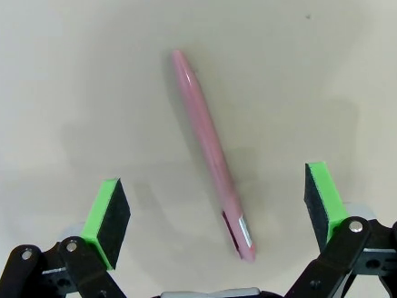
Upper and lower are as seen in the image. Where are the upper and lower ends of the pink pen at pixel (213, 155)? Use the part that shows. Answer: (177, 49) and (250, 262)
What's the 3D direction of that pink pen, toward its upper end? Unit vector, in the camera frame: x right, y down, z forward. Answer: (-0.29, -0.82, -0.48)
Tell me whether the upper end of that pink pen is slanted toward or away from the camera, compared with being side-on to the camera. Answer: toward
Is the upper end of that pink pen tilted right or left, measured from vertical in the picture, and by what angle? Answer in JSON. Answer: {"direction": "left", "degrees": 19}
